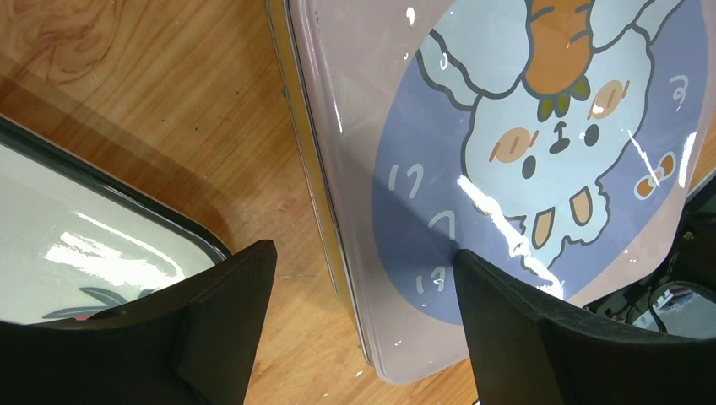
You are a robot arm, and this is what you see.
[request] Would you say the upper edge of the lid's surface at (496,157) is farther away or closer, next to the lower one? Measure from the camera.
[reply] closer
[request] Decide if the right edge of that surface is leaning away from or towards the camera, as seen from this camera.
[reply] away
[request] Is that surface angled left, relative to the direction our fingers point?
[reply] no
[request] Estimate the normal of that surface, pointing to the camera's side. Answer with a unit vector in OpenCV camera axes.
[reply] [0.33, 0.42, -0.84]
